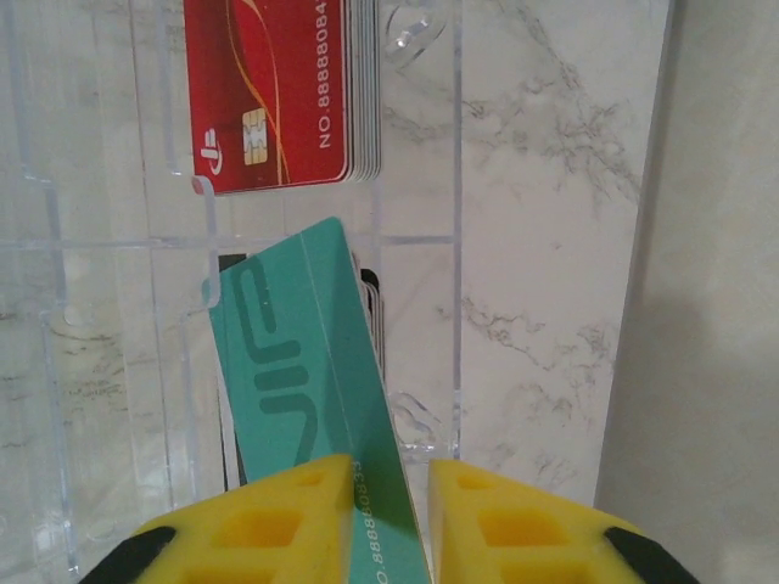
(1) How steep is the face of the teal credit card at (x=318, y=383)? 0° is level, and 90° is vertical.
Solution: 69 degrees
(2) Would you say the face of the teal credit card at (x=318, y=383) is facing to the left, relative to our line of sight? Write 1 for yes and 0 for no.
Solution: 1
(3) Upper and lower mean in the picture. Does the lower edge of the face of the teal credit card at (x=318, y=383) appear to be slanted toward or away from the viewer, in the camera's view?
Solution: Away from the viewer
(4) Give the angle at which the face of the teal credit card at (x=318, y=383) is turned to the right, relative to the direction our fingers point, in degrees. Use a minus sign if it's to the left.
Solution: -31
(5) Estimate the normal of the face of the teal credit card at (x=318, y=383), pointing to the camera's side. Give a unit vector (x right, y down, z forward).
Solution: x=-0.51, y=0.13, z=-0.85
